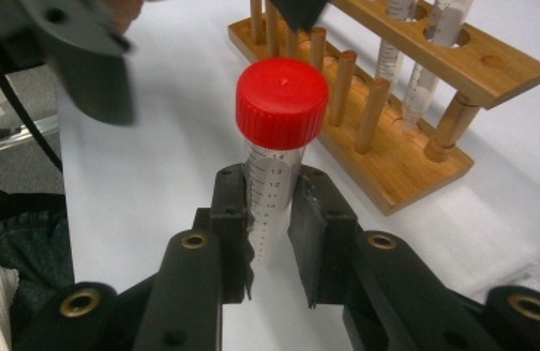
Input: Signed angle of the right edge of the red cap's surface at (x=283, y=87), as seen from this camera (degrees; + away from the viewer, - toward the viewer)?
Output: 5
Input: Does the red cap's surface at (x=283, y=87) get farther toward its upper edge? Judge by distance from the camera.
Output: Yes.
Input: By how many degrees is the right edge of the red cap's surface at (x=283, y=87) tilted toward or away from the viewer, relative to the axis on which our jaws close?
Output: 3 deg toward.
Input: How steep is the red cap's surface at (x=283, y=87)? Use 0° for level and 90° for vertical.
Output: 3 deg.
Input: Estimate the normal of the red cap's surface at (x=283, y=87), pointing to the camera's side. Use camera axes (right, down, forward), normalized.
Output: x=0.04, y=-0.55, z=-0.83
